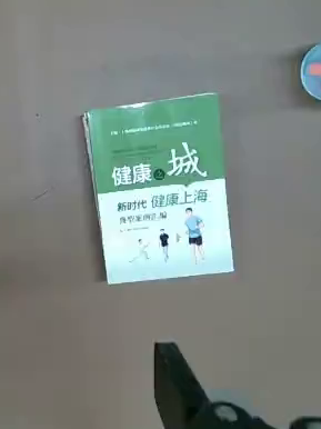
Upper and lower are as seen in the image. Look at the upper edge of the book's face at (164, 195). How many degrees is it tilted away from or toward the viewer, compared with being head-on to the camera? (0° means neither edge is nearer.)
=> Toward by 7 degrees
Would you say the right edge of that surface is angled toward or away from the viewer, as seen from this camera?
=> Away
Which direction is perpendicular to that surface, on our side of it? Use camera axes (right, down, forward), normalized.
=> [0.19, 0.16, -0.97]
